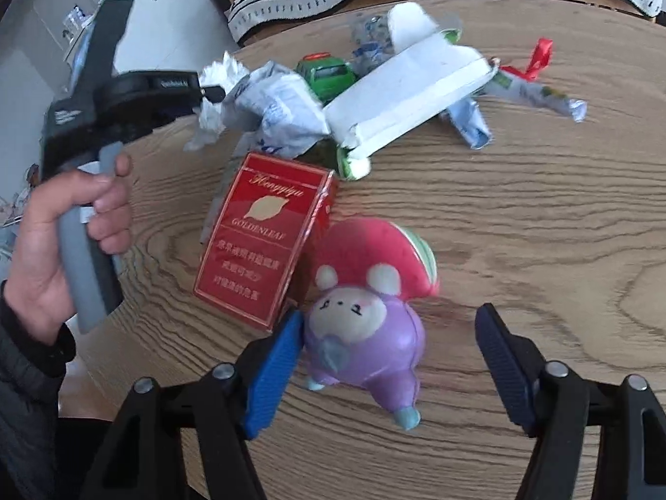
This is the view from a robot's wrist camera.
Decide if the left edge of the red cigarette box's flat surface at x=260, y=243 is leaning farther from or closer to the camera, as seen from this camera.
farther
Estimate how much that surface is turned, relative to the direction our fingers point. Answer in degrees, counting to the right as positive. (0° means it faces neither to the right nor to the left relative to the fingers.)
1
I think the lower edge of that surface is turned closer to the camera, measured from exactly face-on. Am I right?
yes
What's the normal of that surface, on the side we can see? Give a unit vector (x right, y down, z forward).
(-0.16, -0.25, -0.96)
